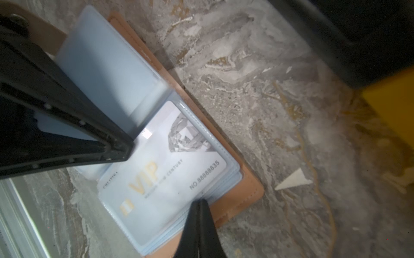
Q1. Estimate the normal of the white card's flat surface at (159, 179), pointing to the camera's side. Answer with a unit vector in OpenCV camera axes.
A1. [-0.14, 0.10, -0.98]

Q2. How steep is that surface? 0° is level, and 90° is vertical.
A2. 5 degrees.

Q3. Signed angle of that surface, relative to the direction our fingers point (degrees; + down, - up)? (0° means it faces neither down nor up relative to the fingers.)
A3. -21

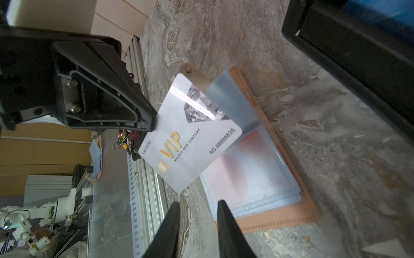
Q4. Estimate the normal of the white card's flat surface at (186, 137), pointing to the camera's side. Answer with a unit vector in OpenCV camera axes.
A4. [-0.29, 0.37, -0.88]

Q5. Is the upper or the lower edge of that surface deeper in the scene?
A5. Lower.

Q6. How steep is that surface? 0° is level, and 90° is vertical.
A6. 37 degrees.

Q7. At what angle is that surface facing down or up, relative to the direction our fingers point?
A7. 4 degrees up.

